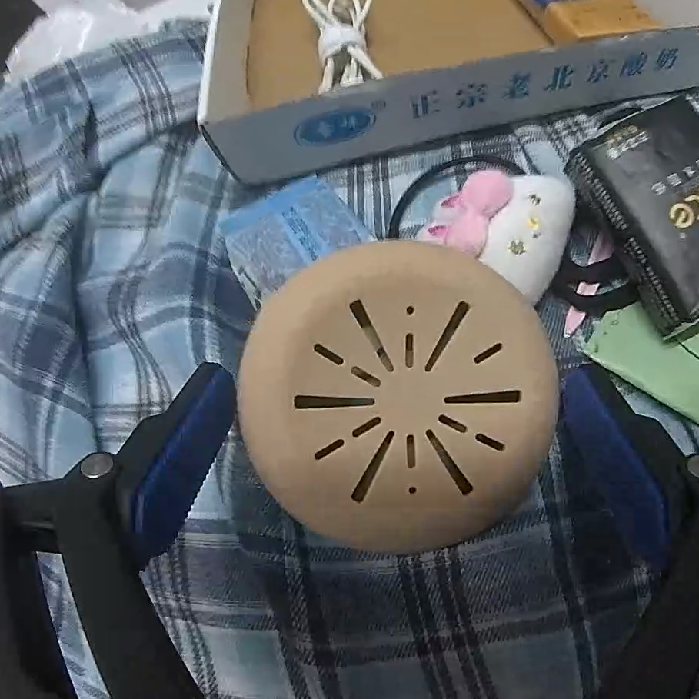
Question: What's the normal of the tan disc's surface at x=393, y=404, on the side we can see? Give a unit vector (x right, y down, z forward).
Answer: (-0.06, -0.07, -1.00)

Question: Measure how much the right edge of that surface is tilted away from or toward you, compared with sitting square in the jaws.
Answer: away by 2°

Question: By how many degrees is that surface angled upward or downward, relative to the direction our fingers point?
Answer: up by 33°

